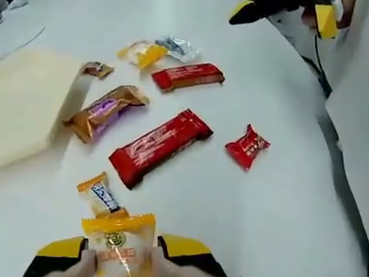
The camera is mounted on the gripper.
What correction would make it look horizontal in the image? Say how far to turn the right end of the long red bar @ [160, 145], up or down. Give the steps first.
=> Ends: right [202, 115]; left [117, 174]
Result: turn it 34° down
